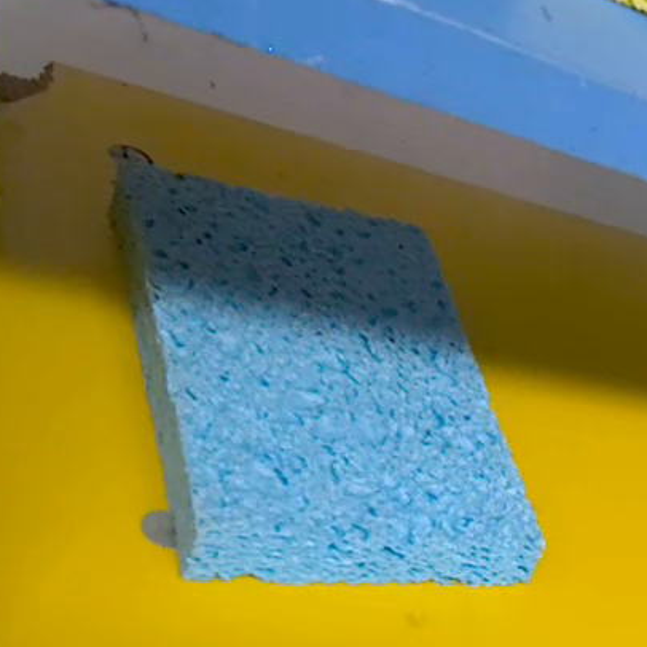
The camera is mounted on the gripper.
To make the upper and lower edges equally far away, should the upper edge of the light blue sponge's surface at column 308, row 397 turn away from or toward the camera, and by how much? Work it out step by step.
Normal (right, down, forward): x=0.24, y=-0.77, z=-0.59
Result: turn it 50 deg toward the camera

